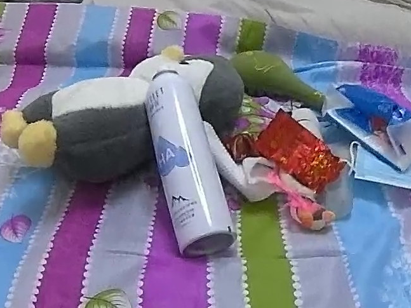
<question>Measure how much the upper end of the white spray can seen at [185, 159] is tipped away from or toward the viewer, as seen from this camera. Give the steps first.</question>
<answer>Ends: upper [164, 62]; lower [210, 255]
Axis, lower to upper (right, down, forward): (-0.22, -0.82, 0.53)
Result: away by 33°</answer>
